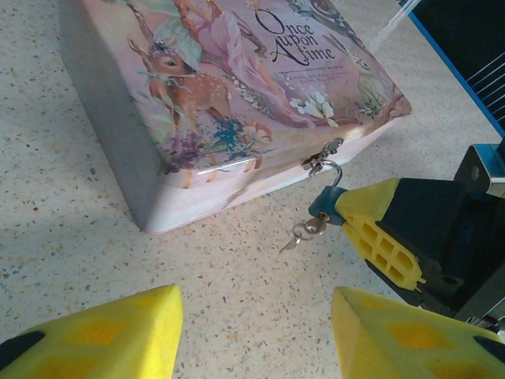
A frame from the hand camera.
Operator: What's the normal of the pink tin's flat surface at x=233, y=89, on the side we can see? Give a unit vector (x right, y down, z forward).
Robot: [0.42, -0.45, -0.79]
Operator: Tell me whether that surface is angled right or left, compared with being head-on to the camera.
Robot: right
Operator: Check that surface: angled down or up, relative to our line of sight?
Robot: up
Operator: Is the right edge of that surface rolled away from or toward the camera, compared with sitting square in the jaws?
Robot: away
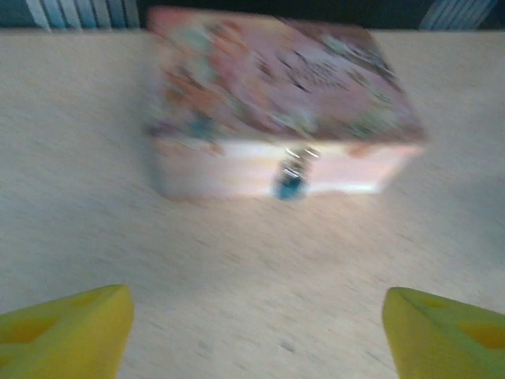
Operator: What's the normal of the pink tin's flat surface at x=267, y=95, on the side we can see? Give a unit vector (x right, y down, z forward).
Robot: [0.18, -0.52, -0.84]
